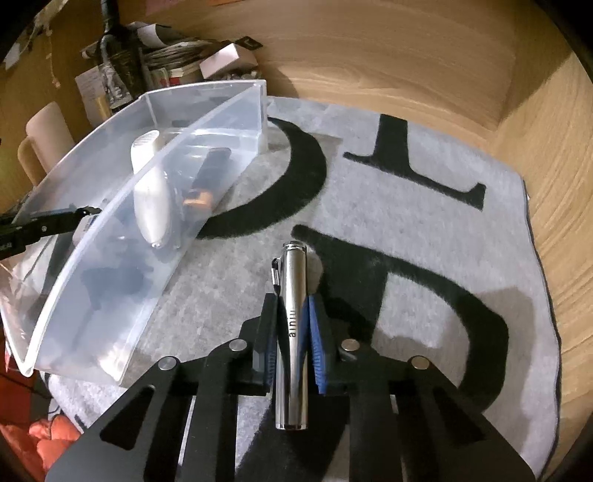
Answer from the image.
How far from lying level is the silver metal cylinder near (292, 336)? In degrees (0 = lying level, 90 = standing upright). 2 degrees
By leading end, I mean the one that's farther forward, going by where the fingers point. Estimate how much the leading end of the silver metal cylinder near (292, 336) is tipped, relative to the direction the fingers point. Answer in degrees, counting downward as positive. -42
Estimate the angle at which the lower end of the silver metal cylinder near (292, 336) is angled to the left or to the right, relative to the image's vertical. 0 degrees
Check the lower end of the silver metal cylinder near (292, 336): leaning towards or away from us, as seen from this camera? towards us
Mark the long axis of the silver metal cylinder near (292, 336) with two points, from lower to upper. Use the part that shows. (291, 429) and (292, 241)
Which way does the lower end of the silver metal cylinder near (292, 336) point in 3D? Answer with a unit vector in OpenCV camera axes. x=0.01, y=0.83, z=-0.56
